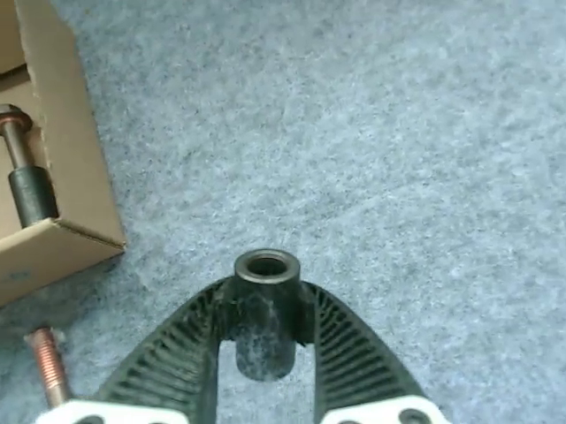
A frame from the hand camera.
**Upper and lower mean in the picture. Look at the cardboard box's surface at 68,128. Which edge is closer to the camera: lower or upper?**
Lower

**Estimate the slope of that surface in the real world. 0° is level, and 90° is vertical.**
88°

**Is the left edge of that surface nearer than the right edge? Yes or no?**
Yes

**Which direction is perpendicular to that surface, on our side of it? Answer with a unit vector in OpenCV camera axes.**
[0.93, -0.36, -0.02]

